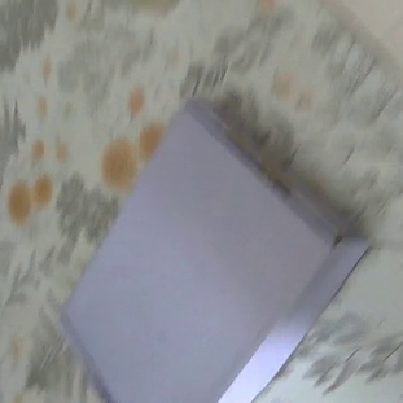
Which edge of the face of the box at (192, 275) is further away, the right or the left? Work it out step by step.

Normal (right, down, forward): [-0.62, 0.02, -0.78]
Result: Left.

